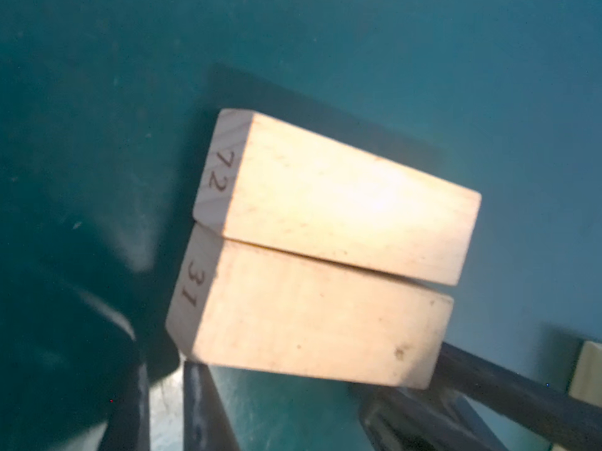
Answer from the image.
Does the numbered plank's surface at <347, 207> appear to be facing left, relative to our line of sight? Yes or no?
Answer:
no
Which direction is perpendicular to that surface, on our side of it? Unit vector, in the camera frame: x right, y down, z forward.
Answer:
(0.61, 0.26, -0.75)
